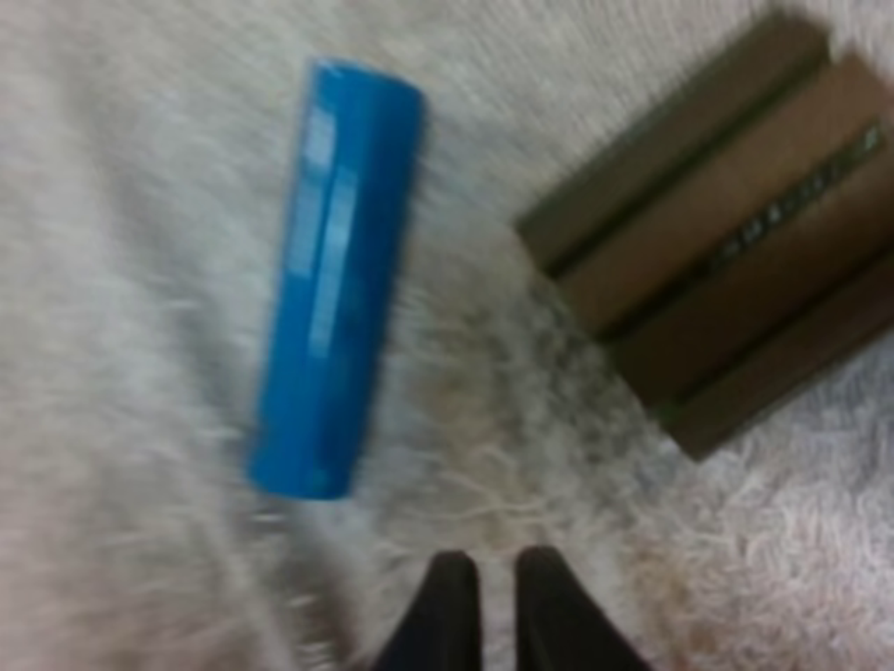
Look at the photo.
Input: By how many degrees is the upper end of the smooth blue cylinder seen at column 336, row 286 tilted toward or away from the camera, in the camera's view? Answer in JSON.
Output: {"direction": "toward", "degrees": 4}
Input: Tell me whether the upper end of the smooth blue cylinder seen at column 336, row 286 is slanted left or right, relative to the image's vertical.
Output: Right.
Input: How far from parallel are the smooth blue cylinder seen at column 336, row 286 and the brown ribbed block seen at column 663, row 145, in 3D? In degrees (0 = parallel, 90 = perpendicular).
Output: 41°.
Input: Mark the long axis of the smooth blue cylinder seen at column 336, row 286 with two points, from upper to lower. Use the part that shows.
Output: column 372, row 68 and column 300, row 497
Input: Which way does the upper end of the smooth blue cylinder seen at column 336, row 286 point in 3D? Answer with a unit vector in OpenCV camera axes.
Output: (0.18, -0.98, -0.10)
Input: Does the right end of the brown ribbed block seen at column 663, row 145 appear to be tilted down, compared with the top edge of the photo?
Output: Nope.
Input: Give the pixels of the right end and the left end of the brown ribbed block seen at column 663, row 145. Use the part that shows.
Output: column 816, row 19 and column 529, row 254
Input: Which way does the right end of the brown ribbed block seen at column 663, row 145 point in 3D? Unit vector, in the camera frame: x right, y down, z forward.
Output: (0.75, -0.61, -0.27)
